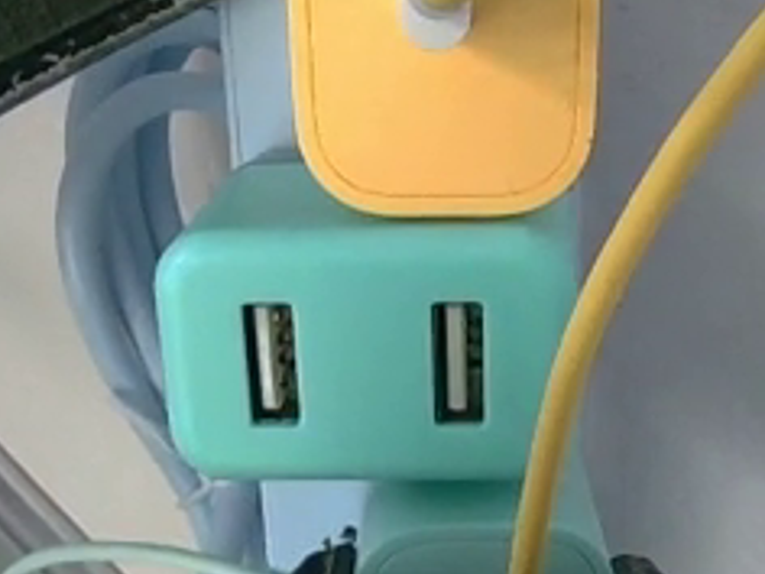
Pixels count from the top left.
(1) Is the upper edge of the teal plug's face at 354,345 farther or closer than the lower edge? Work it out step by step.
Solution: Normal (right, down, forward): x=-0.08, y=0.24, z=-0.97
Result: closer
